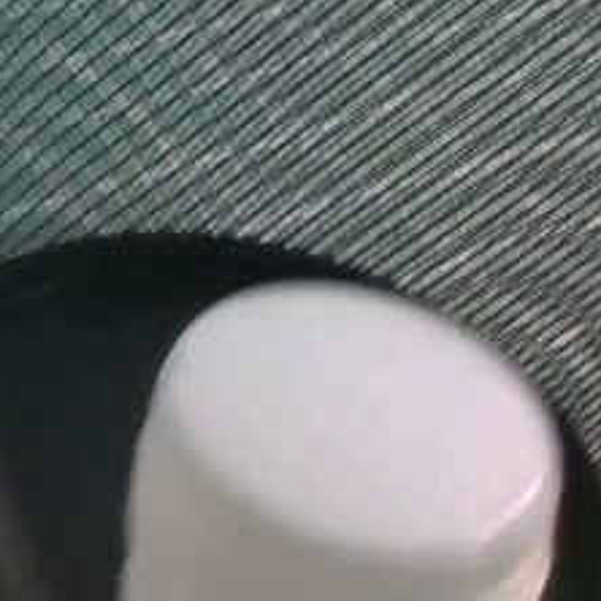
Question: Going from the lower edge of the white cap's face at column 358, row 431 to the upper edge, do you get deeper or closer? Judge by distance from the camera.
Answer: Deeper.

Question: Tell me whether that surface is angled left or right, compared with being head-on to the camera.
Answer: Right.

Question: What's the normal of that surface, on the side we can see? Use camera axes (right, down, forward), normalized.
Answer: x=0.15, y=-0.74, z=-0.66

